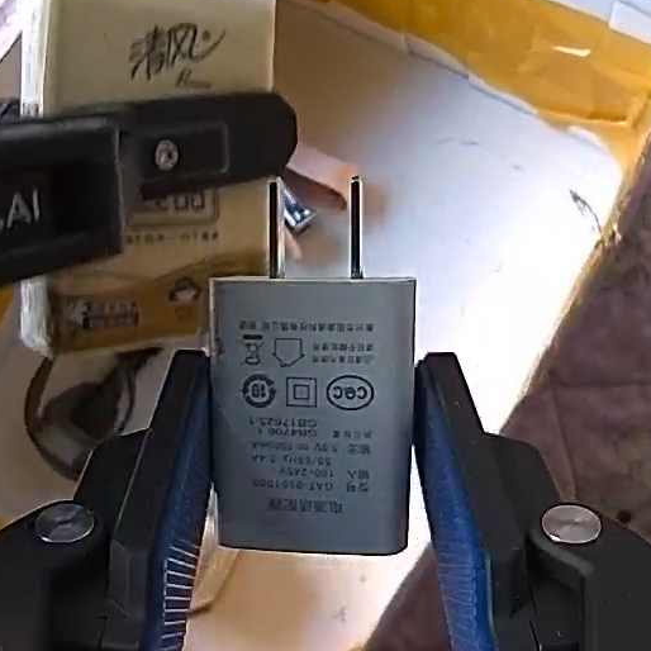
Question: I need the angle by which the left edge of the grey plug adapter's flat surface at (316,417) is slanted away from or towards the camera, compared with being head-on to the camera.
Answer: away from the camera by 3°

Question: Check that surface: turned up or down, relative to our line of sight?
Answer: down

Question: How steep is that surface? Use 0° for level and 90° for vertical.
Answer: 20°

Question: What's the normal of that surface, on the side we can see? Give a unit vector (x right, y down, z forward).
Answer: [-0.04, 0.11, -0.99]

